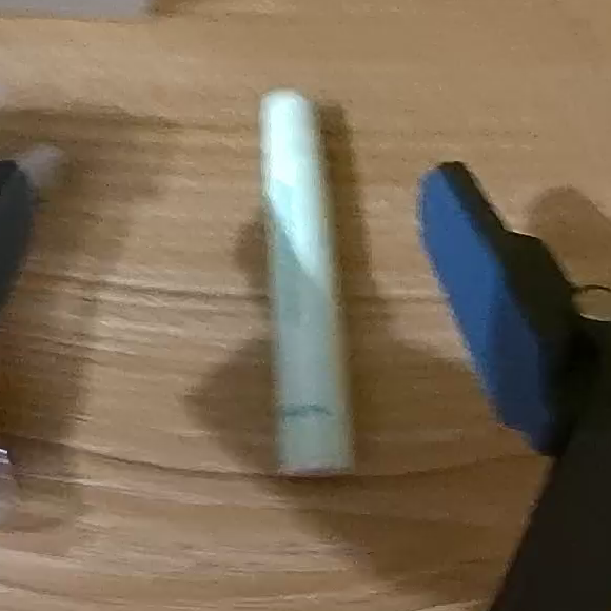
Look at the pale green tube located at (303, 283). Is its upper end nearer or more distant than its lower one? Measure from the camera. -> More distant
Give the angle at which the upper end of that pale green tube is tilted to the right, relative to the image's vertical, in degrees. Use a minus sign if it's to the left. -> -4
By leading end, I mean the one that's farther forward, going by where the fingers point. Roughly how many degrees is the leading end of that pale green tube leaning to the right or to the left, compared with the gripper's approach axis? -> 0 deg
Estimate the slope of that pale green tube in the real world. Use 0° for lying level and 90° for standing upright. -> 0 deg
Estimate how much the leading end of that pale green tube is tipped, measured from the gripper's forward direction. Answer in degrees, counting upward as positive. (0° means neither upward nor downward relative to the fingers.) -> 27
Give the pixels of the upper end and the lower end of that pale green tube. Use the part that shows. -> (288, 89) and (315, 475)
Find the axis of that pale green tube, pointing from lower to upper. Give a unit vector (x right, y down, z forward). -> (-0.07, -0.92, 0.38)
